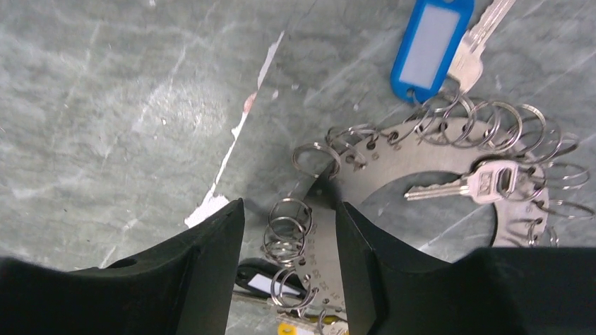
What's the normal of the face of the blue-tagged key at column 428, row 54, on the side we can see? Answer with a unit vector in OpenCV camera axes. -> x=-0.04, y=0.39, z=-0.92
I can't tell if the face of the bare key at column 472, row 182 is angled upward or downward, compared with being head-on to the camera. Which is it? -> Down.
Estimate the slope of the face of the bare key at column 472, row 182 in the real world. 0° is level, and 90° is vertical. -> 3 degrees.
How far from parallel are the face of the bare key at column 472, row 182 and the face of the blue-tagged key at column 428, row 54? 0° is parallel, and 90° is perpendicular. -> 5 degrees.
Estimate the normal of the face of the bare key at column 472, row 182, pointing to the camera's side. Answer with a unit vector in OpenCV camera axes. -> x=-0.01, y=0.45, z=-0.89
